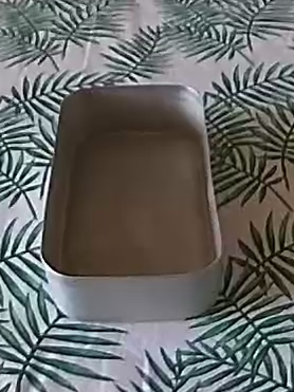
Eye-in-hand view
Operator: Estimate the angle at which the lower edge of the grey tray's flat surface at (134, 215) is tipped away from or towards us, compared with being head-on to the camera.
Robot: 41 degrees towards
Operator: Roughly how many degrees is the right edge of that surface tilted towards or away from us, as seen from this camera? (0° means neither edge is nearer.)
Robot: 4 degrees towards
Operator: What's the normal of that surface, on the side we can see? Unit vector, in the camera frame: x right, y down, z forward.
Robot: [-0.05, -0.68, -0.74]
